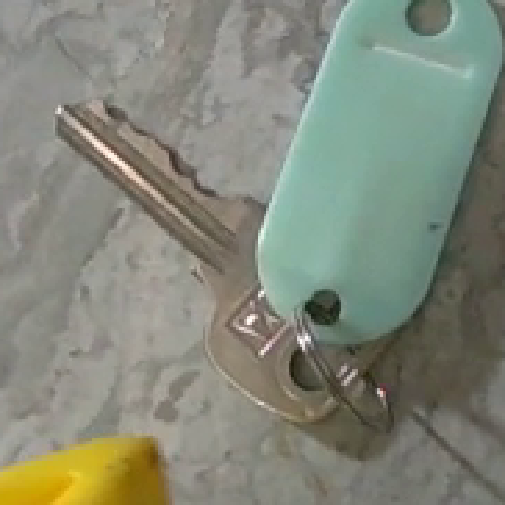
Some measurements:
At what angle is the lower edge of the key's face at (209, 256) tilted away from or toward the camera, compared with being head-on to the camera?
Toward by 6 degrees
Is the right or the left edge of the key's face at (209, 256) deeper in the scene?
Left
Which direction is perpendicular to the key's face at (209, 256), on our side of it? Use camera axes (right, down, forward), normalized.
(-0.27, -0.11, -0.96)
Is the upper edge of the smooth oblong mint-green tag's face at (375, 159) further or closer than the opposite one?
Further
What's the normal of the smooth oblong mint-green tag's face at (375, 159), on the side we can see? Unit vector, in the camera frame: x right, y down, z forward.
(-0.17, -0.15, -0.97)
